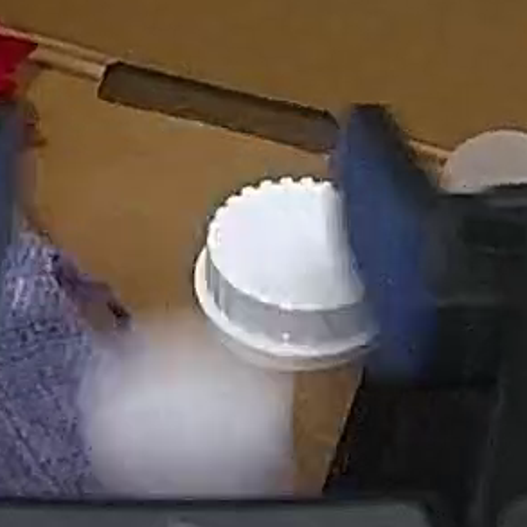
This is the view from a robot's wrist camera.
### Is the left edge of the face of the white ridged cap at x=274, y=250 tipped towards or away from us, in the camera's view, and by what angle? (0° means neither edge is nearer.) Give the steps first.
Normal (right, down, forward): [0.02, -0.69, -0.73]
Result: Towards us by 2 degrees.

